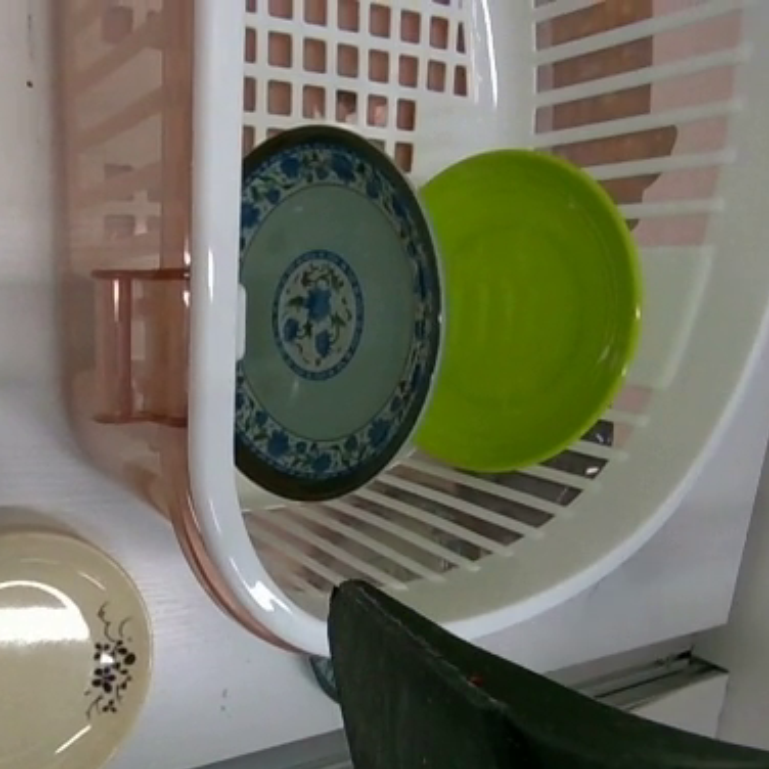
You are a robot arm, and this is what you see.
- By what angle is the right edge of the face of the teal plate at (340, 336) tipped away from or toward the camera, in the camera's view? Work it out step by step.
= Normal (right, down, forward): (-0.03, 0.10, -0.99)
Result: 4 degrees toward
